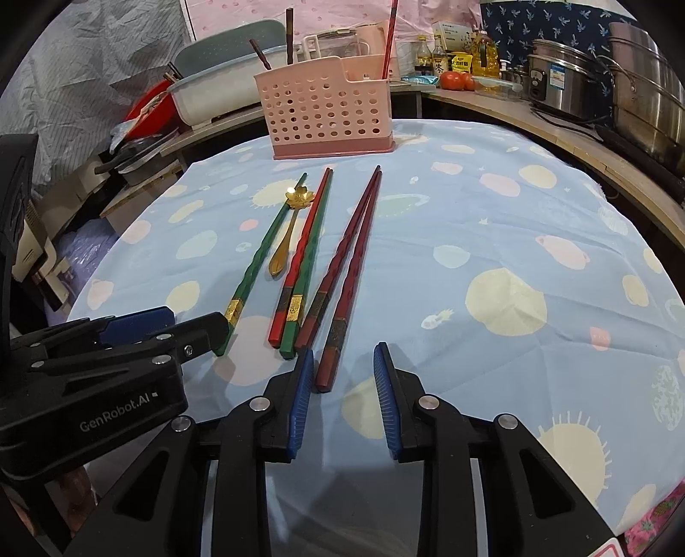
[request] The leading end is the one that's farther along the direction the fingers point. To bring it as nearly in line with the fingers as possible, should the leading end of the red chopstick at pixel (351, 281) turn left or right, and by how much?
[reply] turn it 14° left
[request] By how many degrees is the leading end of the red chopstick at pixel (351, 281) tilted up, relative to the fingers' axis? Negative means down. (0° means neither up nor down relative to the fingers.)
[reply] 33
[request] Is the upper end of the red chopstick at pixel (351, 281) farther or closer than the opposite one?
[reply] farther
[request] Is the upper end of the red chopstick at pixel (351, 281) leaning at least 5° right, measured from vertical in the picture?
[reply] yes
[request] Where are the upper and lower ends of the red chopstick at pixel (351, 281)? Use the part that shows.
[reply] (380, 170) and (321, 392)
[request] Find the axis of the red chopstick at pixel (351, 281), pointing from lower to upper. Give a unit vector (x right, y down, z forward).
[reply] x=0.21, y=-0.70, z=0.68
